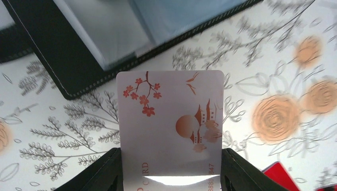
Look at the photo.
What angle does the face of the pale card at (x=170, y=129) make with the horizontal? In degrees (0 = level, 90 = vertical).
2°
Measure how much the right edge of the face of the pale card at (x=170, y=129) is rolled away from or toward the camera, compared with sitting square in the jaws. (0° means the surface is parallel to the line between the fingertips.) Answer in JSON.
{"direction": "away", "degrees": 2}
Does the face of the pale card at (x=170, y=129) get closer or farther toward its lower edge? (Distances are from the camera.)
Farther
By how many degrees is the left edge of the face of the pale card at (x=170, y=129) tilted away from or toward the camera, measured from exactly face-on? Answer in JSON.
{"direction": "toward", "degrees": 1}
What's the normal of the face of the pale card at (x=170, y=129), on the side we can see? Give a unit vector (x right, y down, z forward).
[0.01, 0.15, -0.99]
